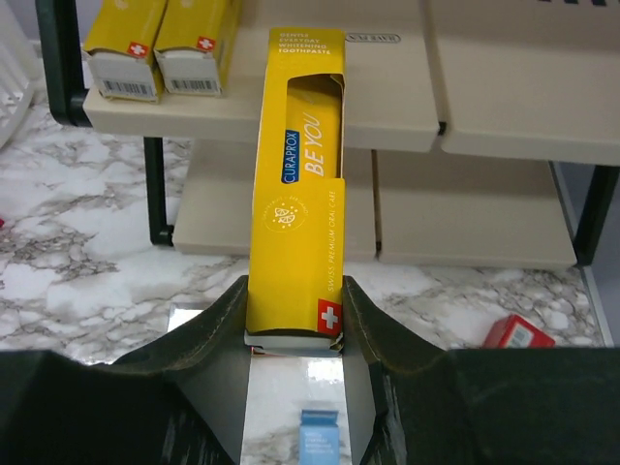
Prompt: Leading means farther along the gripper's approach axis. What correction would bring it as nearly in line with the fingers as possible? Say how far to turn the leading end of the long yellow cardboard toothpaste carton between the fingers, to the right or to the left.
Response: turn it left by 3 degrees

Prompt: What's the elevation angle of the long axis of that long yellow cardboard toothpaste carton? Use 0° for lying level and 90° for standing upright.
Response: 2 degrees

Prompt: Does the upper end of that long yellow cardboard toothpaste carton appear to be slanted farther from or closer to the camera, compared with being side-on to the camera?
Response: farther

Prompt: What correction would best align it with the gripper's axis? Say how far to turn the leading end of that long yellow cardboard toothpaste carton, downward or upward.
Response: turn it down by 13 degrees

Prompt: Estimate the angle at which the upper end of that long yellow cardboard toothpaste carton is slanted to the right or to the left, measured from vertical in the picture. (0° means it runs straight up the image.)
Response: right by 3 degrees

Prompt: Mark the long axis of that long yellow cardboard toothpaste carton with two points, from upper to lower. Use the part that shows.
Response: (311, 28) and (293, 354)

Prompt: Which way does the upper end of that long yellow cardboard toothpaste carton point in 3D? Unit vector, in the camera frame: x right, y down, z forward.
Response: (0.04, -0.89, 0.46)

